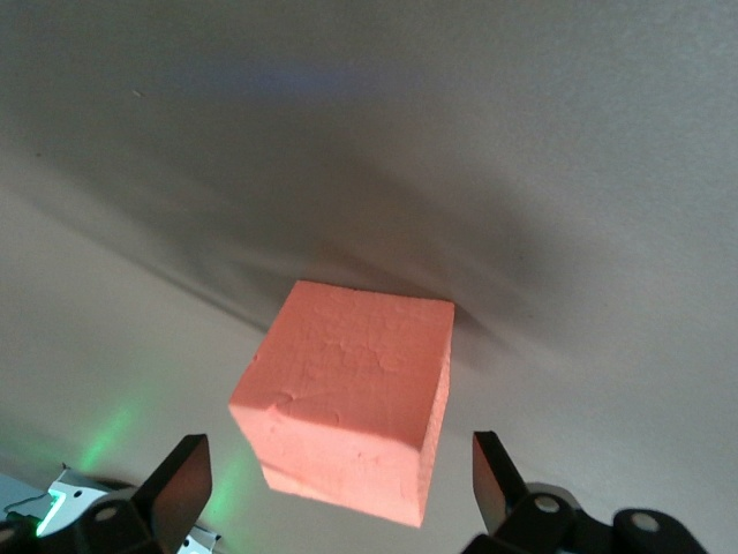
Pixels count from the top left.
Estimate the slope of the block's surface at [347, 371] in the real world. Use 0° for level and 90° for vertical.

89 degrees

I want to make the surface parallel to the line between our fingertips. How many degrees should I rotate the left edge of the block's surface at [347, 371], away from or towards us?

turn it 3 degrees towards us

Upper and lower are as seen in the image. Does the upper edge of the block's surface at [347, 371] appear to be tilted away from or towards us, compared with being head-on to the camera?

away

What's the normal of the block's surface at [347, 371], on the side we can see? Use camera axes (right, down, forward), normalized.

(-0.06, -0.77, -0.64)

